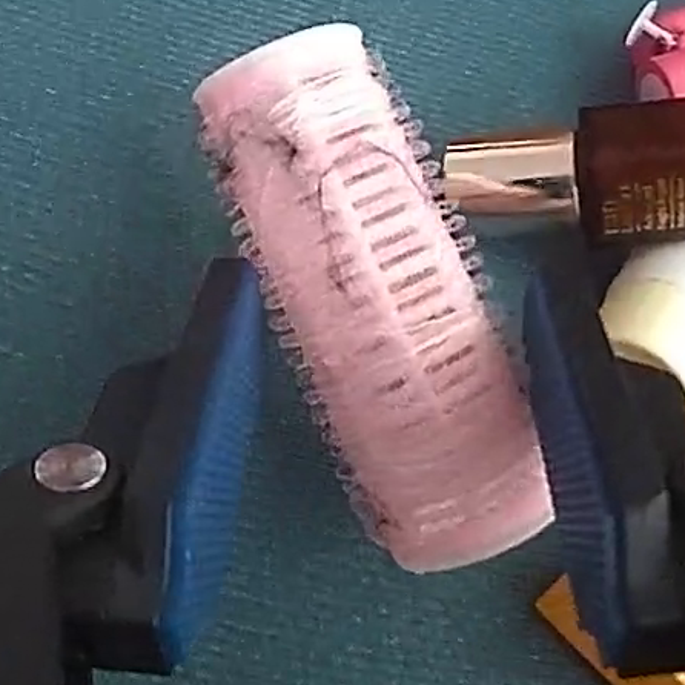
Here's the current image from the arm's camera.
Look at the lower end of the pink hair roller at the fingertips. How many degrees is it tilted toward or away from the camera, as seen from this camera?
1° toward the camera
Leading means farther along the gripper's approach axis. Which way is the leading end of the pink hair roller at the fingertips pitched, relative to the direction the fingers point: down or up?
up
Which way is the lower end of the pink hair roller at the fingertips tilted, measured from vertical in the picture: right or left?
right
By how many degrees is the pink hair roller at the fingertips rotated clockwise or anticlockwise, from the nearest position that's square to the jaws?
27° anticlockwise
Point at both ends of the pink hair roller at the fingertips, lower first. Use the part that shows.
<486, 559> and <266, 45>
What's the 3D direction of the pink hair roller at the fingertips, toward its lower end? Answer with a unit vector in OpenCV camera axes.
(0.39, 0.92, 0.01)
